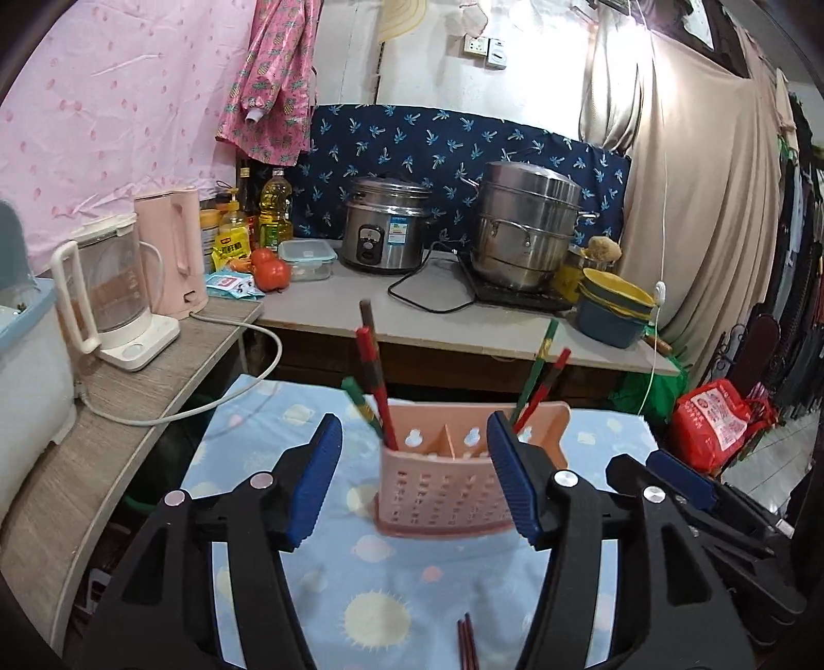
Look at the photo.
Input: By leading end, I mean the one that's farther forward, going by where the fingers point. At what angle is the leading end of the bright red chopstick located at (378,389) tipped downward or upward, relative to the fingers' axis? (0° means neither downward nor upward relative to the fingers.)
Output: down by 75°
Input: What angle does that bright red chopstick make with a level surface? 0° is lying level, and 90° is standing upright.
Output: 75°
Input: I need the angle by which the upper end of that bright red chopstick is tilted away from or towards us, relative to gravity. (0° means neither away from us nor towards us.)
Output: 0°
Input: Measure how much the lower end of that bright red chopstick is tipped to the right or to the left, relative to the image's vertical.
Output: right by 15°
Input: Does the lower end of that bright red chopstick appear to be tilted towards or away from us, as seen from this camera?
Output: away
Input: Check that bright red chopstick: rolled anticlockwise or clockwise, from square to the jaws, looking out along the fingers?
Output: anticlockwise
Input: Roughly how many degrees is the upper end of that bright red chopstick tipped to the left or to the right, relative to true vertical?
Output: left by 15°
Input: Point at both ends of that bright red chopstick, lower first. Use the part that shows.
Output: (394,450) and (362,326)
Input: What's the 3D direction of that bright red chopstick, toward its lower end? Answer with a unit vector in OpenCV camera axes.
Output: (0.13, 0.85, 0.50)
